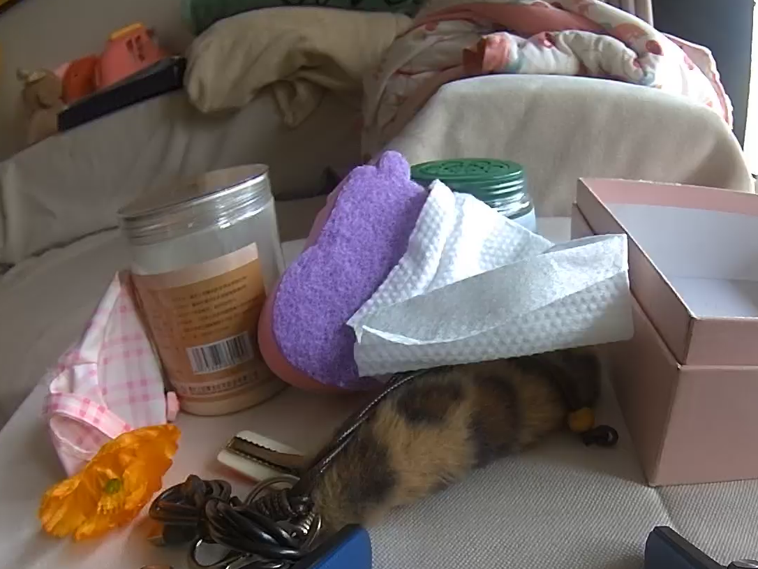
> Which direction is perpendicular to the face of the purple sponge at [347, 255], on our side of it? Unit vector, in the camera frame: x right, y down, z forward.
(0.38, -0.27, -0.88)
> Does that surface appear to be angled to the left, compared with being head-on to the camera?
no
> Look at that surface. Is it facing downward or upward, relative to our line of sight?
up
